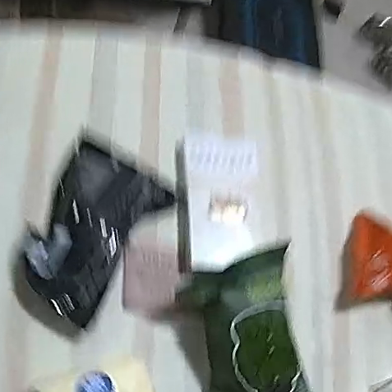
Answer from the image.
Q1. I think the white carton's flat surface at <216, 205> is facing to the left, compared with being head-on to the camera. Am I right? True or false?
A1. false

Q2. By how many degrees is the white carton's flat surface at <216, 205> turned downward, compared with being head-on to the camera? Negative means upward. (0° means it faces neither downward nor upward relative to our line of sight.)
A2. -26

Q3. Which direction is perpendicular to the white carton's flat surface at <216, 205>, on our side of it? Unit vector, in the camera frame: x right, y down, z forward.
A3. [0.28, -0.43, -0.86]

